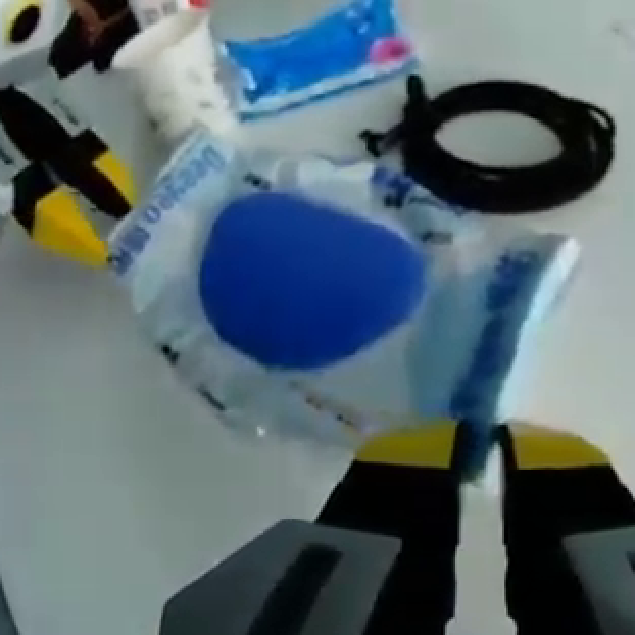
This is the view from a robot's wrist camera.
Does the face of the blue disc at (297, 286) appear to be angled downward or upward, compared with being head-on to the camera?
Upward.
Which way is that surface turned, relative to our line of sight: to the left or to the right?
To the left.
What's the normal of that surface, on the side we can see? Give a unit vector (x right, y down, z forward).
x=-0.28, y=-0.48, z=-0.83
